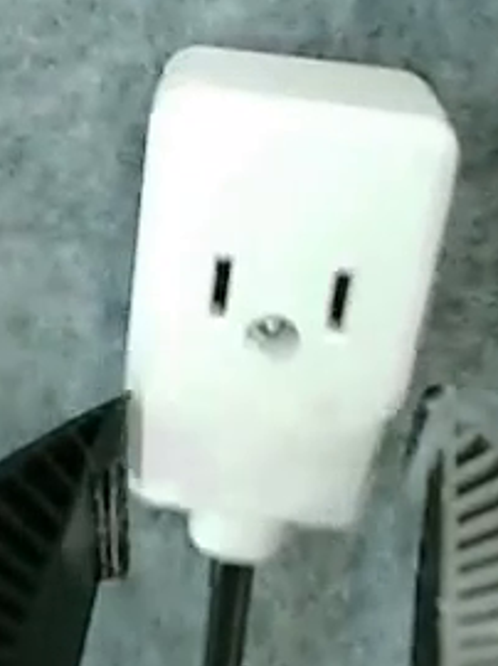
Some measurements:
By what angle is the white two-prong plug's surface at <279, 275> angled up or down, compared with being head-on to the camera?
23 deg down
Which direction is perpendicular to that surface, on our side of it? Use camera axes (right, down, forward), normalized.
[-0.11, 0.43, -0.90]
